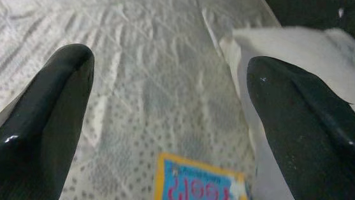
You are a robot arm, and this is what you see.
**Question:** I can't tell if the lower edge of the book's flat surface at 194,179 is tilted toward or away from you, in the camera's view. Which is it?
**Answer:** Toward.

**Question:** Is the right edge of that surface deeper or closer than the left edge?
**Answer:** Deeper.

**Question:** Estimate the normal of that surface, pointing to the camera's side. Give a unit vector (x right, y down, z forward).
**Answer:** [0.35, -0.62, -0.70]

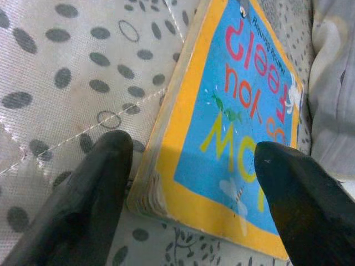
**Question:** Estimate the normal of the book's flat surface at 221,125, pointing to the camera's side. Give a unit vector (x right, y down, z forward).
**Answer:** [0.68, -0.12, -0.72]

